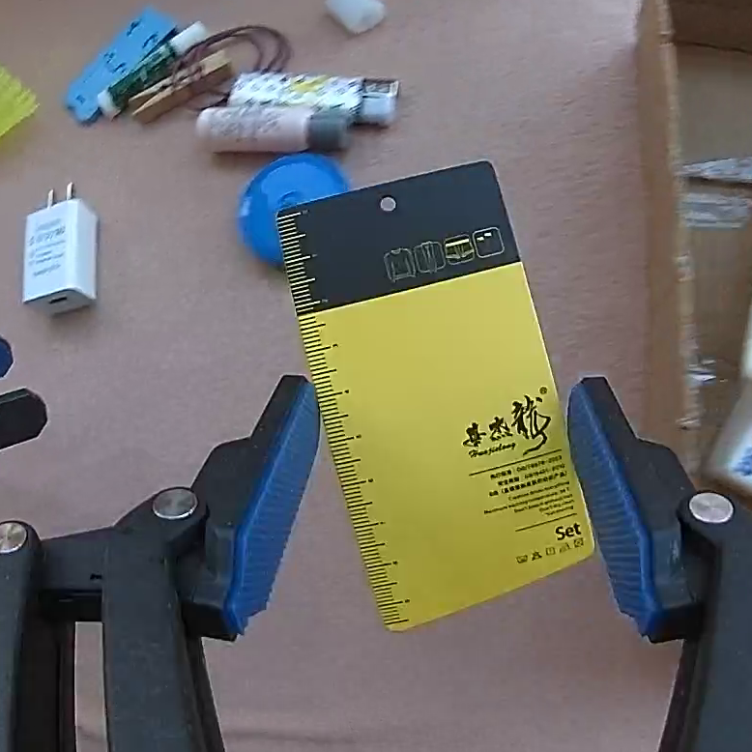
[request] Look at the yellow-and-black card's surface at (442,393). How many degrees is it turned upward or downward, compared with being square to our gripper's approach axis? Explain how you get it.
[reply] Normal (right, down, forward): (-0.08, 0.01, -1.00)
Fingers: (0.10, -0.47, 0.88)
Result: Up by 28 degrees
